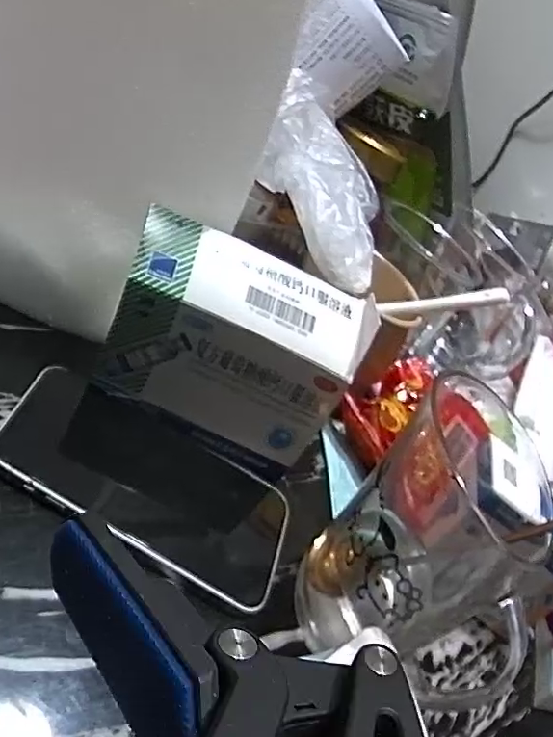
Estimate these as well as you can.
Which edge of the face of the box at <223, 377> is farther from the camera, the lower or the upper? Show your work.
Normal (right, down, forward): [0.00, 0.59, -0.81]
Result: lower
